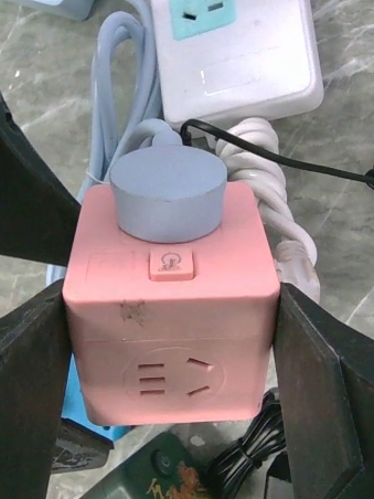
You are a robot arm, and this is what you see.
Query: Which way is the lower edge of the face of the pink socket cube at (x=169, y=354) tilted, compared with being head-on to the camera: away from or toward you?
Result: Away from me.
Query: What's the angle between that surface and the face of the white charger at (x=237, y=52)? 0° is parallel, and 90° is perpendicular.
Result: 42 degrees.
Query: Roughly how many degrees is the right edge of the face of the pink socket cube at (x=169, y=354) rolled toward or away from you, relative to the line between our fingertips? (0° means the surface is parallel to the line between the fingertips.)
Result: 3 degrees away from me.
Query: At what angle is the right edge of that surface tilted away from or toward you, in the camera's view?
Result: 0 degrees.
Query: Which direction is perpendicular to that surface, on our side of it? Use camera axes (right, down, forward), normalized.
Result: (0.02, 0.55, -0.84)
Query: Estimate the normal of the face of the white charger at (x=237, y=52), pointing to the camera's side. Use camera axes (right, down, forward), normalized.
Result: (-0.42, 0.00, -0.91)
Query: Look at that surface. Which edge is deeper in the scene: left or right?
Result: The left edge.
